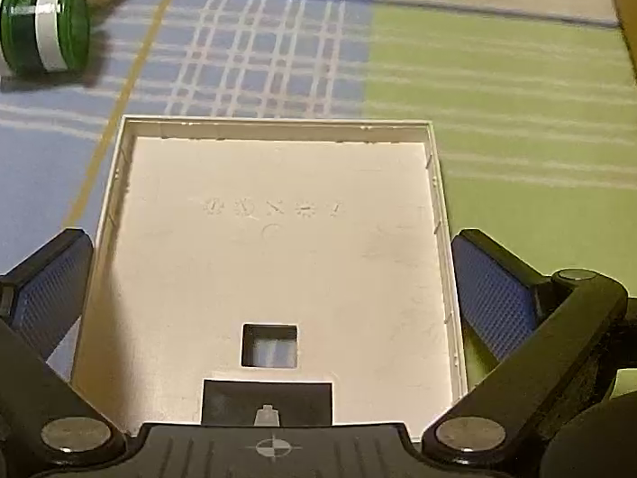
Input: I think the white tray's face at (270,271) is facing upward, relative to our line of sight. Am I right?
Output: yep
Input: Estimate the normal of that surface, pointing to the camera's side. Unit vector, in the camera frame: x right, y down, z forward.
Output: x=0.05, y=-0.47, z=-0.88
